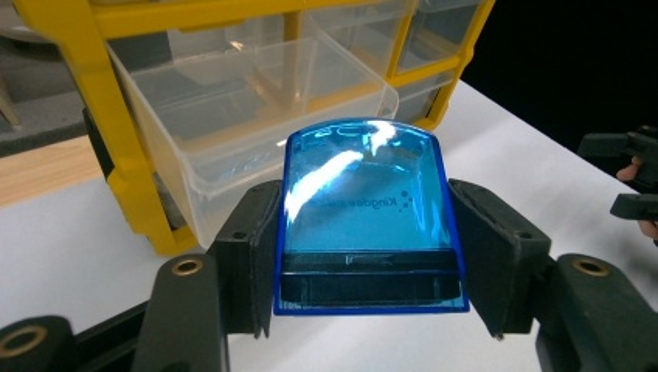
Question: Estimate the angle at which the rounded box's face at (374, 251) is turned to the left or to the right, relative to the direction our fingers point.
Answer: 2° left

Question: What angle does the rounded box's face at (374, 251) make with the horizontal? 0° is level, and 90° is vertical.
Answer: 19°

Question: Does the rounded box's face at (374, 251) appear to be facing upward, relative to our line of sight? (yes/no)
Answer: Yes

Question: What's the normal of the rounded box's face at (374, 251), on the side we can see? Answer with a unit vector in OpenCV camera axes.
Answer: (-0.03, -0.42, -0.91)

